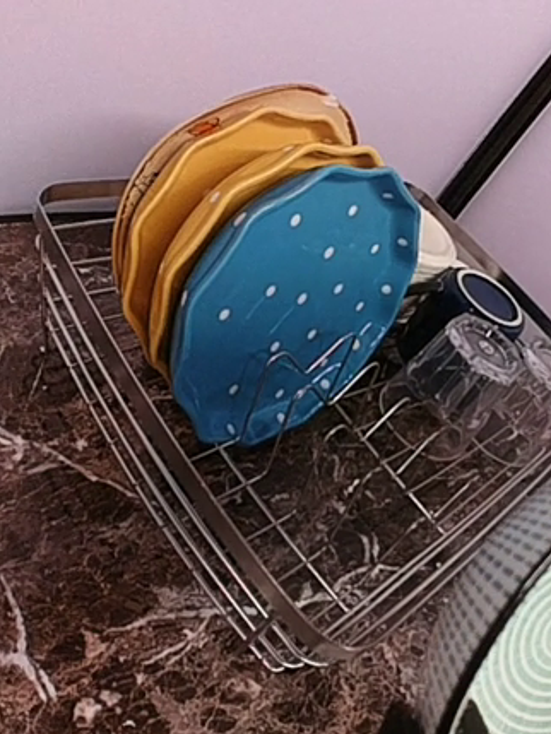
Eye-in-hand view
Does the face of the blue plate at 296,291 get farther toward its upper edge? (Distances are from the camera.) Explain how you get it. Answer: Normal (right, down, forward): (0.65, 0.55, -0.53)
Result: nope
